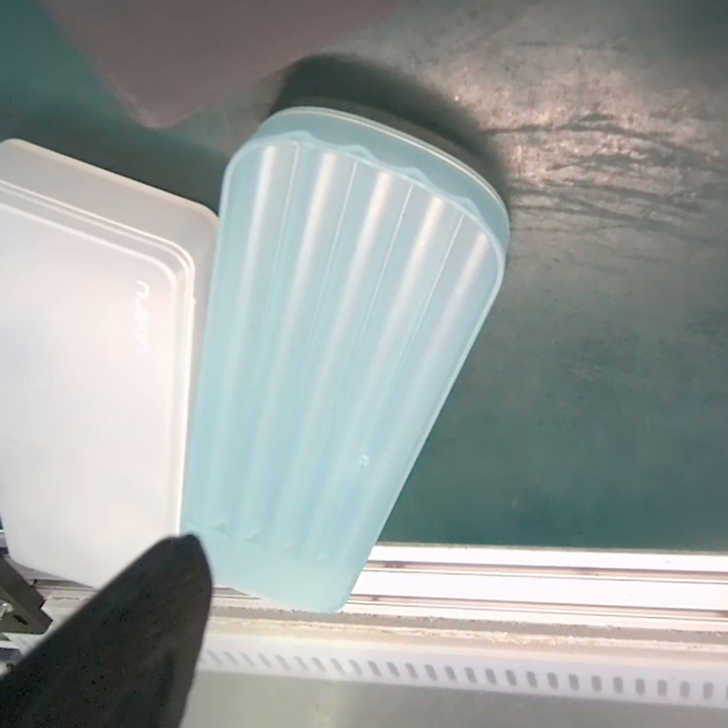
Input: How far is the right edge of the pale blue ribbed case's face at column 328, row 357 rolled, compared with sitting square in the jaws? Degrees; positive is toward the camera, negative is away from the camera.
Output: 7
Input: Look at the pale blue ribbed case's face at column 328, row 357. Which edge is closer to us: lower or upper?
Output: Upper.
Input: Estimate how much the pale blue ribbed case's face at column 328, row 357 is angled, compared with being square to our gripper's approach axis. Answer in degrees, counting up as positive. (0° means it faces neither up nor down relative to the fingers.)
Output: -6
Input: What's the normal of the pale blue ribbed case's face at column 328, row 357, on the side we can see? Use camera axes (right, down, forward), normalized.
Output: x=-0.27, y=0.67, z=-0.69
